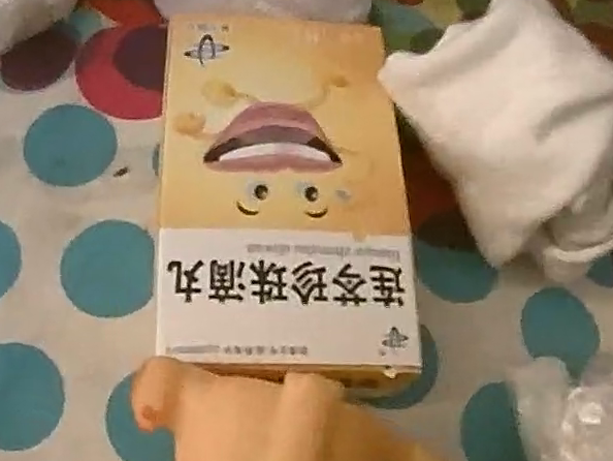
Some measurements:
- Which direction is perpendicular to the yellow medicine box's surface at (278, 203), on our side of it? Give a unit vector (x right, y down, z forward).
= x=0.16, y=-0.42, z=-0.89
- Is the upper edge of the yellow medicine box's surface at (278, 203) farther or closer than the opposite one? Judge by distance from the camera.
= Farther.
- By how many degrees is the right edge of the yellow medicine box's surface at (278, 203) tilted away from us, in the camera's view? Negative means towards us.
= 8
